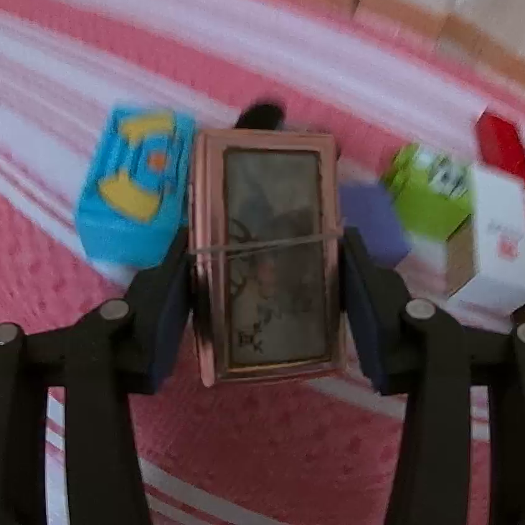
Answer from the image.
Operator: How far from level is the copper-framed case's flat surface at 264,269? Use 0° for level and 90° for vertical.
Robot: 30°.
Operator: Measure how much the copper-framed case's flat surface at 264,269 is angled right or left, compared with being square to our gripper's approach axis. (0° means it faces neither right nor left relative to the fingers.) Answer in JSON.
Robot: {"direction": "right", "degrees": 15}
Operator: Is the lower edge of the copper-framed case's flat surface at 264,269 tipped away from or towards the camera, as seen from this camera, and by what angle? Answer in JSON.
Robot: {"direction": "away", "degrees": 3}
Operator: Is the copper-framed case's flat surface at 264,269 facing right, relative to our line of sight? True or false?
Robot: True.
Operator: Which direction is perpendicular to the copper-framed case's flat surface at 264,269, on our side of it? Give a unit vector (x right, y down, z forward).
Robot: (0.22, 0.03, -0.97)
